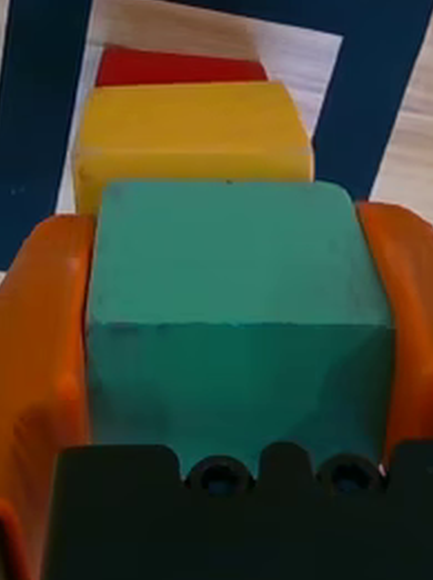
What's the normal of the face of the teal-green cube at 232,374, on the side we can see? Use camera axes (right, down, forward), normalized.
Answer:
[0.03, 0.53, -0.85]
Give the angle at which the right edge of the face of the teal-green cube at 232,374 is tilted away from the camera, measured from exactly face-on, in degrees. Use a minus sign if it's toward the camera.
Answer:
3
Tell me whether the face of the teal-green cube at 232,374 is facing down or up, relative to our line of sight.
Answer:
down
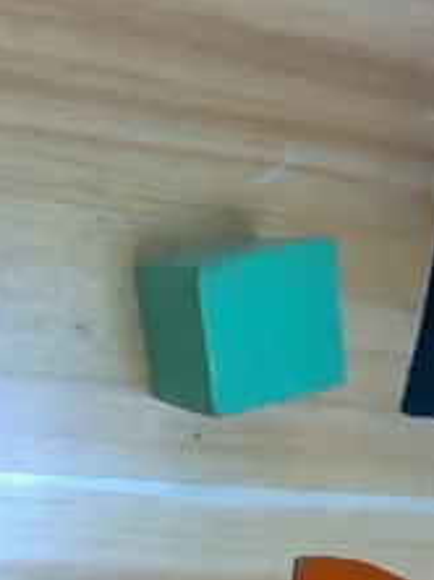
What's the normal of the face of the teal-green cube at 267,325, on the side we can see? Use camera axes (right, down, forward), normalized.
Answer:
[0.46, 0.03, -0.89]
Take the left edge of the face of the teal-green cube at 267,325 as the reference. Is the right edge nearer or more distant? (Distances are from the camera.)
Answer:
more distant
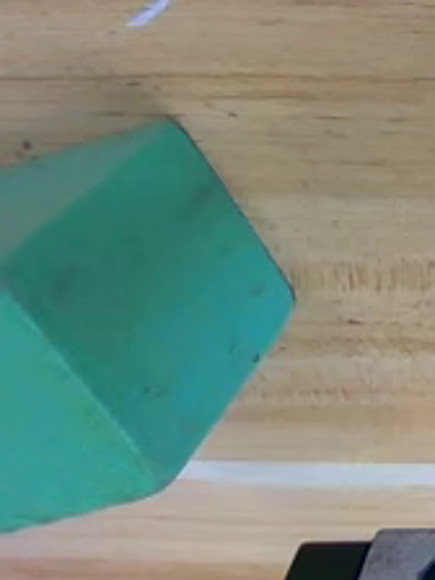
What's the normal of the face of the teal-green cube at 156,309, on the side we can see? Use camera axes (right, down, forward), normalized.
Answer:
[0.74, -0.20, -0.65]
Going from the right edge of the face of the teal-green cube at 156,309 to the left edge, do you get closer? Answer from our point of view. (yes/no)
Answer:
yes
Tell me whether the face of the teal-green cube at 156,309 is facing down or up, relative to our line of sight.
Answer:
up
